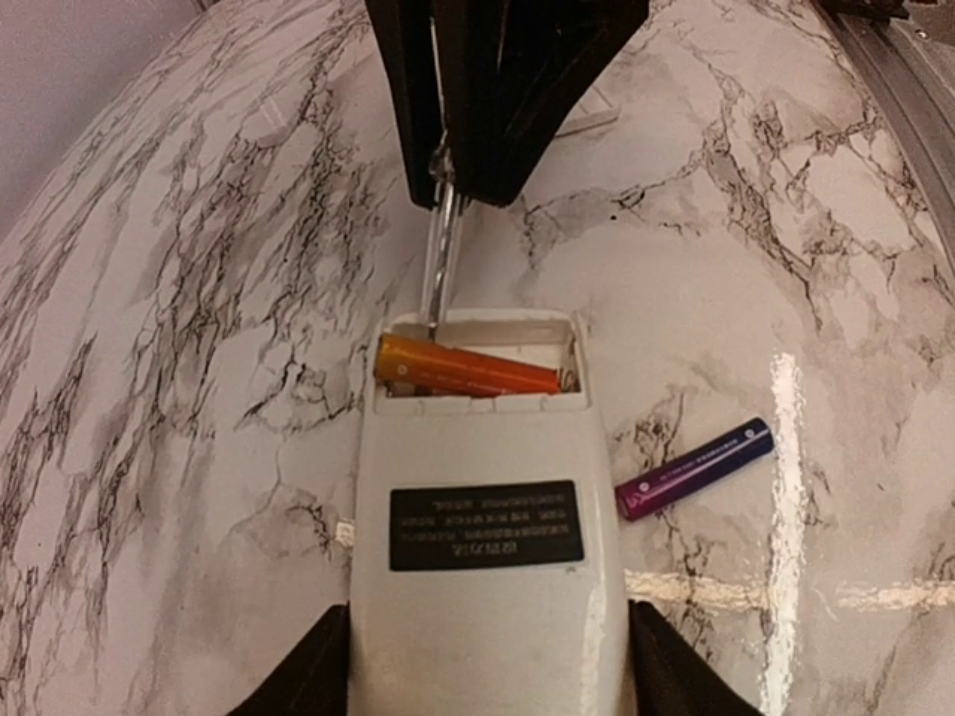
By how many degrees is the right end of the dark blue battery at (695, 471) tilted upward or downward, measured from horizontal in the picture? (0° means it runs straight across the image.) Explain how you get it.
Ends: right (771, 431); left (617, 508)
Result: 26 deg upward
